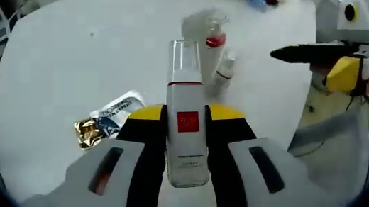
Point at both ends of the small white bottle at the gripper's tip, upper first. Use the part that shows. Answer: (182, 40) and (189, 186)
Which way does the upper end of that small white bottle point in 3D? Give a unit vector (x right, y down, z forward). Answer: (-0.04, -0.98, 0.21)
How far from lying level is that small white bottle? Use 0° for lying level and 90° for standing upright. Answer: 16°
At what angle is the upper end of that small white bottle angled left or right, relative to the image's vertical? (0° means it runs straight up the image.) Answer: 3° left
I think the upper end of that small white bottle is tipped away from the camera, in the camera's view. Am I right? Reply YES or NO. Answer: YES
